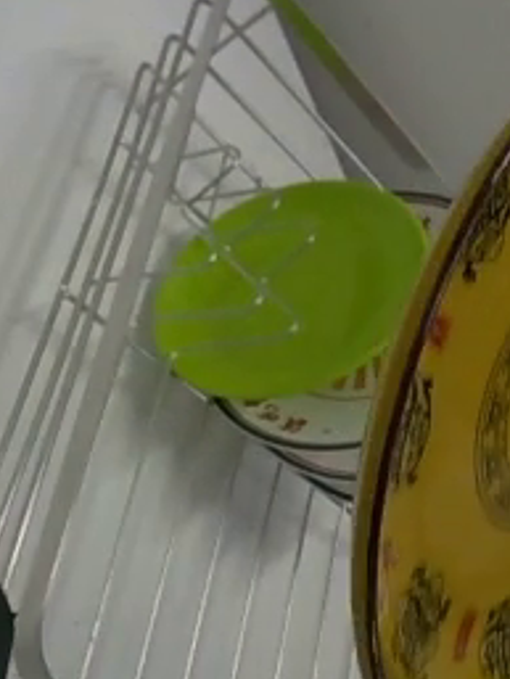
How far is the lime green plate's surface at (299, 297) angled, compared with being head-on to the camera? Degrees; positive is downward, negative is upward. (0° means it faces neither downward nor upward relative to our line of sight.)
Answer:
-34
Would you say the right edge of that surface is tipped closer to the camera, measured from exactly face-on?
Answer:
Yes.
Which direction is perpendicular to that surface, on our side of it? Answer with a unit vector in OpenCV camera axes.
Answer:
[-0.32, -0.50, -0.80]
